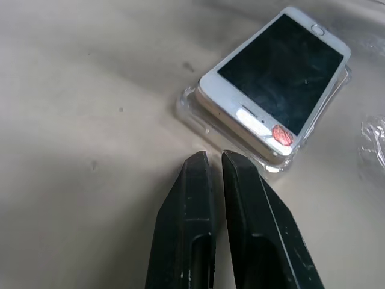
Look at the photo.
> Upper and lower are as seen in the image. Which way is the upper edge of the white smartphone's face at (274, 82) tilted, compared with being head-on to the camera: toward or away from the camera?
away
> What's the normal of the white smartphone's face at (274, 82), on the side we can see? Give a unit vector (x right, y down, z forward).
[0.23, -0.49, -0.84]
